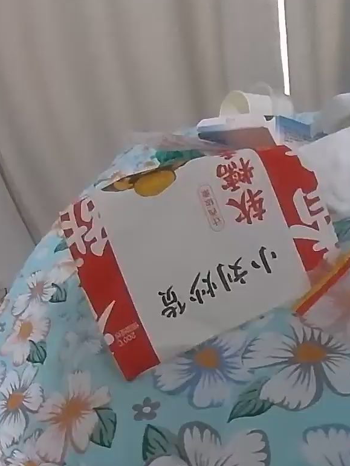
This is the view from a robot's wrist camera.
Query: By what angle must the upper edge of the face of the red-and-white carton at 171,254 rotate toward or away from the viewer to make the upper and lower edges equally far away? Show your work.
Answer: Normal (right, down, forward): [-0.06, -0.20, -0.98]
Result: turn it 9 degrees toward the viewer
